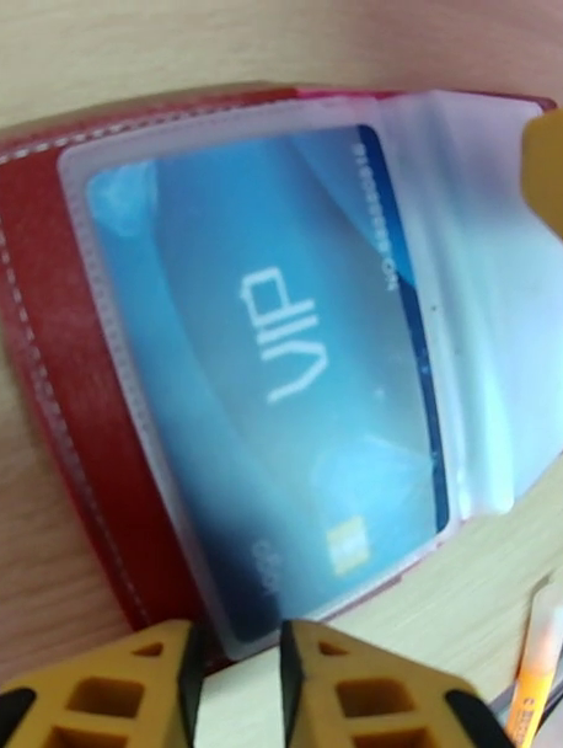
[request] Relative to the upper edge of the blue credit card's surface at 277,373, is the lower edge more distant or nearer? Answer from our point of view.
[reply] more distant
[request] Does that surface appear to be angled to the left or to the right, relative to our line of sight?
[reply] to the right
